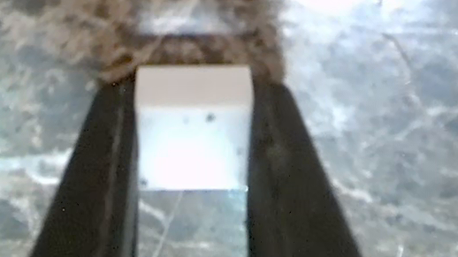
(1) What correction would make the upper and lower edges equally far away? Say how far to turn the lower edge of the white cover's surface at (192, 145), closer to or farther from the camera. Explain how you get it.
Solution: Normal (right, down, forward): x=0.04, y=0.71, z=-0.70
Result: Turn it 46 degrees closer to the camera.
